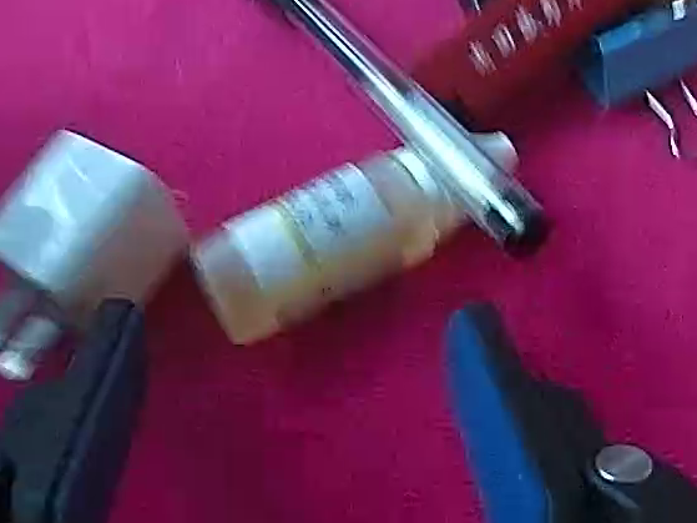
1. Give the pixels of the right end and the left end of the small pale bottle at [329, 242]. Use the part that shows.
[448, 179] and [208, 301]
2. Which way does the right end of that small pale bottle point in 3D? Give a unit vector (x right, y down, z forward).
(0.88, -0.45, 0.16)
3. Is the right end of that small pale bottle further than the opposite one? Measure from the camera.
Yes
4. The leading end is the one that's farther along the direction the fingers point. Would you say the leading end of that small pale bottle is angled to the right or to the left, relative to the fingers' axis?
To the right
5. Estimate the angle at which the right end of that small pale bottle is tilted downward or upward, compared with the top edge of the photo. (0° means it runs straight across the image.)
Upward by 27 deg
